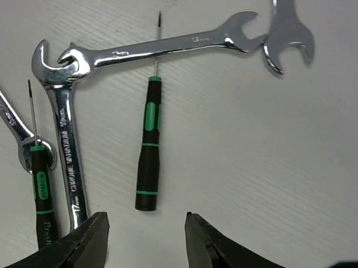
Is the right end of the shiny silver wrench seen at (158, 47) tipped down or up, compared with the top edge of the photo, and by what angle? 10 degrees up
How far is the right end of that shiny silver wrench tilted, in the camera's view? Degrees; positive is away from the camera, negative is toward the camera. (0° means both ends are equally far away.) 3
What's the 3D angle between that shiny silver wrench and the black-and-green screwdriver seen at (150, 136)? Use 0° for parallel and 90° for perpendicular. 77 degrees
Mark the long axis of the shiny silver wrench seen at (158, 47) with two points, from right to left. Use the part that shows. (265, 28) and (59, 66)
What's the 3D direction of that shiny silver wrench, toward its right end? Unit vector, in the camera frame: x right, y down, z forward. x=0.98, y=-0.16, z=0.07
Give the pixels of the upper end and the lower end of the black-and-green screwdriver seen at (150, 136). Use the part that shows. (156, 57) and (145, 211)
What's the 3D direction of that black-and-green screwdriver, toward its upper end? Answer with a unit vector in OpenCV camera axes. x=0.07, y=-0.99, z=0.14
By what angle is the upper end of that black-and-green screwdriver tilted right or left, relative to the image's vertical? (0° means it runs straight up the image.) 4 degrees right
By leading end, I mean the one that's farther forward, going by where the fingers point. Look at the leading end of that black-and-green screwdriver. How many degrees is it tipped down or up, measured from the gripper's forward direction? 42 degrees up
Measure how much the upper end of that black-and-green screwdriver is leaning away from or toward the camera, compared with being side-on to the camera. 8 degrees away
